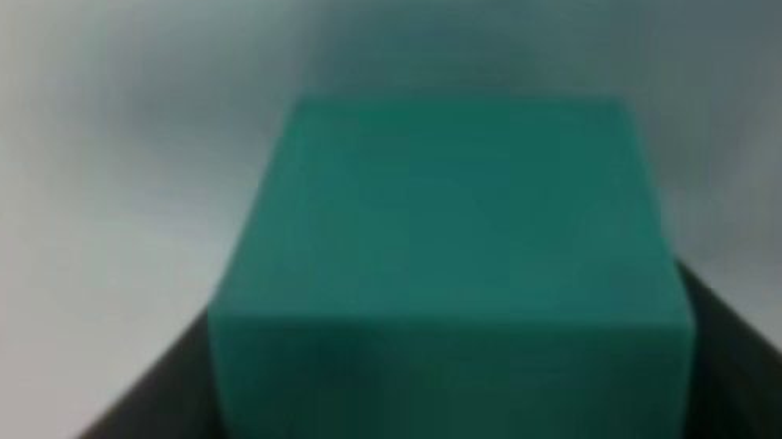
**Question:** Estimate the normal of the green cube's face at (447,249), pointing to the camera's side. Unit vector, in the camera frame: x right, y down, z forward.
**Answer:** [-0.06, -0.80, -0.60]

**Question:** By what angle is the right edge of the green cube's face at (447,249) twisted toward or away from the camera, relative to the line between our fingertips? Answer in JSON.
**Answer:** {"direction": "toward", "degrees": 4}

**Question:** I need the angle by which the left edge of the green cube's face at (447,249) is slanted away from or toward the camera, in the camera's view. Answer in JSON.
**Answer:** {"direction": "away", "degrees": 2}

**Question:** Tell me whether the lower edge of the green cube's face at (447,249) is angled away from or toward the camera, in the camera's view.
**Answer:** Toward

